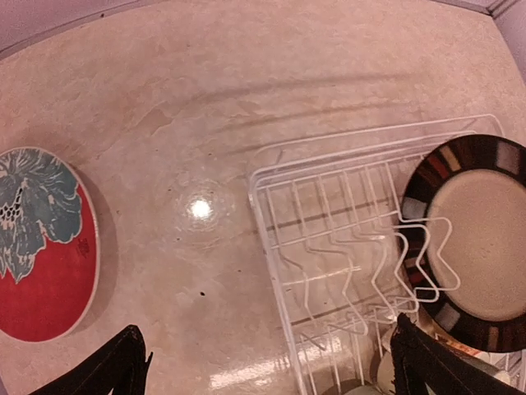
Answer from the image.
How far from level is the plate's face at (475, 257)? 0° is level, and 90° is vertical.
75 degrees.
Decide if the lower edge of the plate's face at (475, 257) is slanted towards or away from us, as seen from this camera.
Away.
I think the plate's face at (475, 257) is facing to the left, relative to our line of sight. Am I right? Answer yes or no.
Yes.
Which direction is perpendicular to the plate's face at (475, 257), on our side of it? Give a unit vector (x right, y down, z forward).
[-0.90, 0.17, -0.41]
